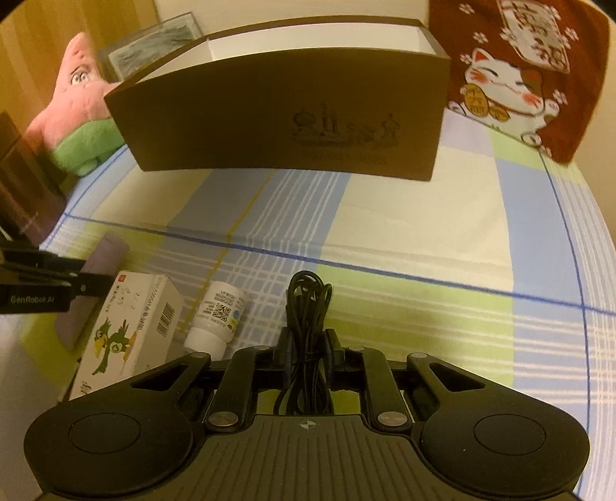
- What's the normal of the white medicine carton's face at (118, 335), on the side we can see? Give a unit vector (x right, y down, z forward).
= (-0.05, -0.64, -0.77)
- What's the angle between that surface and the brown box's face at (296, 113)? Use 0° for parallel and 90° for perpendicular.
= 85°
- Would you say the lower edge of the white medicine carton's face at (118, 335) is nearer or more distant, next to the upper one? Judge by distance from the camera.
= nearer
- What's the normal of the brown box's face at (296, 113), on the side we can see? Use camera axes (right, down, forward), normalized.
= (-0.23, 0.81, -0.54)
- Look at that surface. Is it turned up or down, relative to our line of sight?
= down
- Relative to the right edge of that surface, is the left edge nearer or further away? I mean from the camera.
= further away
